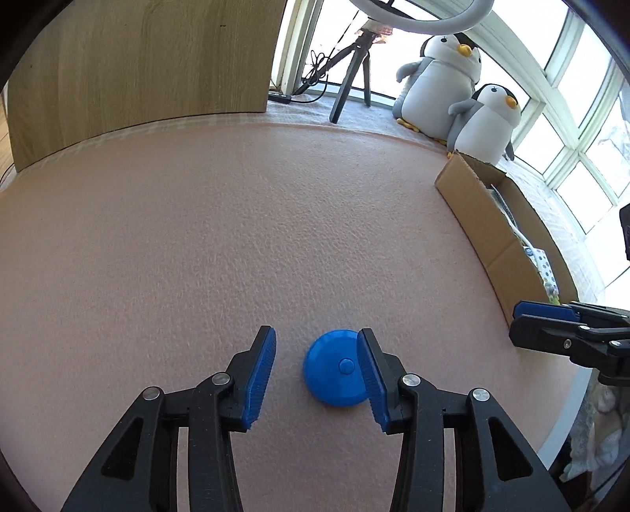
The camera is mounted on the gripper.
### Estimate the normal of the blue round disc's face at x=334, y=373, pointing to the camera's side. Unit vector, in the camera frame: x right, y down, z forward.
[0.10, -0.52, -0.85]

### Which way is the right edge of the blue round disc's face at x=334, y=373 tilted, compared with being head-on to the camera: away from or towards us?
away from us

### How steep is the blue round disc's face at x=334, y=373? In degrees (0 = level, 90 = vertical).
8 degrees

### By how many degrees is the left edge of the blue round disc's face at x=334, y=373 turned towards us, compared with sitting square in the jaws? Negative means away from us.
5

